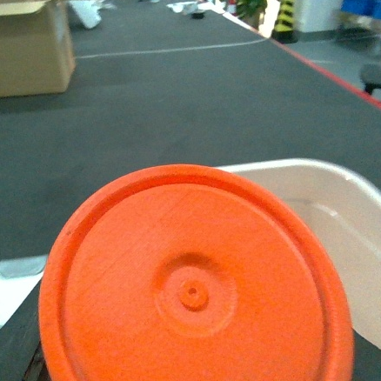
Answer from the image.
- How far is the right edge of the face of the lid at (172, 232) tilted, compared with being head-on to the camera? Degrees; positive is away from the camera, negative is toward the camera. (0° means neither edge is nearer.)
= 6
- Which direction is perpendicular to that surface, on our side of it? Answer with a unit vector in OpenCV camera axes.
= x=0.15, y=-0.14, z=-0.98
